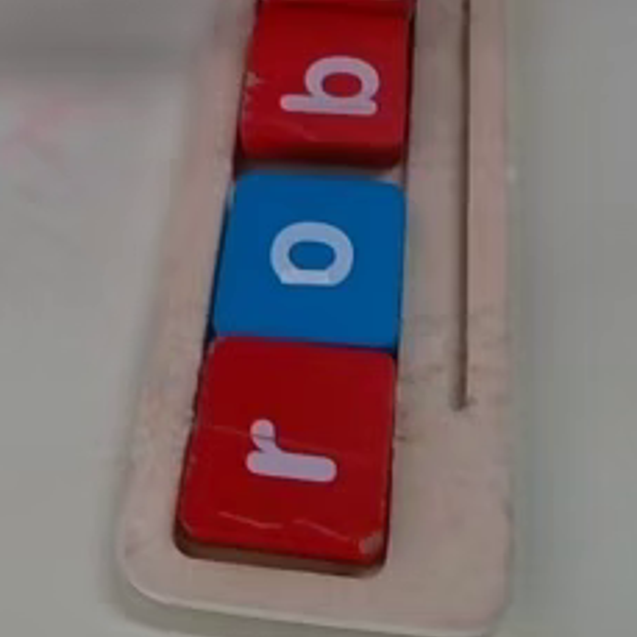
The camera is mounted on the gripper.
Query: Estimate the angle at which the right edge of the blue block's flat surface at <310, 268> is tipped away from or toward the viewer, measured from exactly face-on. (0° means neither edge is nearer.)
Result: 4° toward the viewer
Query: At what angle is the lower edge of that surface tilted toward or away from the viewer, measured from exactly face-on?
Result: 27° toward the viewer
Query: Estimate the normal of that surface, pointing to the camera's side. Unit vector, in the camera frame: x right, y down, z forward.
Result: [-0.05, -0.41, -0.91]
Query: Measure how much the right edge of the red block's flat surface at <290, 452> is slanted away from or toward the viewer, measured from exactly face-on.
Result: 5° toward the viewer
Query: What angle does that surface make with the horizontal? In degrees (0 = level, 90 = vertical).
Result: 3°
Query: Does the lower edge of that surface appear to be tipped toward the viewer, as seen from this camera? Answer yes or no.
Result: yes
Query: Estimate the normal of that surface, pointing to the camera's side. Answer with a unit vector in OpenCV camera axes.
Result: [-0.06, -0.38, -0.92]
